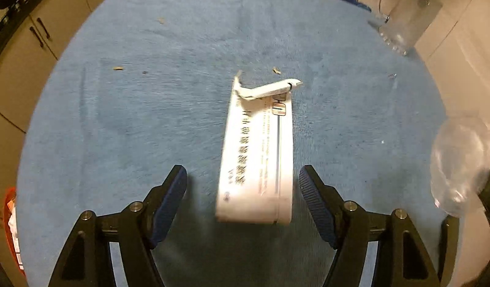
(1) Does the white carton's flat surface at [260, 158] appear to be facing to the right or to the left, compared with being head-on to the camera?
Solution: To the right.
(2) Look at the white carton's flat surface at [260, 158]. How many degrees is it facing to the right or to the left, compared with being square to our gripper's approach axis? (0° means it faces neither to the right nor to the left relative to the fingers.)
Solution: 4° to the right.
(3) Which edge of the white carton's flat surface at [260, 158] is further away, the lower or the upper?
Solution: The upper edge.
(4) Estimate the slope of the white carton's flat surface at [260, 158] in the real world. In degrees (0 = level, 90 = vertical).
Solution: 2°.
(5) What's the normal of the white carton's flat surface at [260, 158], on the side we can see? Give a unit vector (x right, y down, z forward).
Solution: [0.07, -0.32, -0.95]
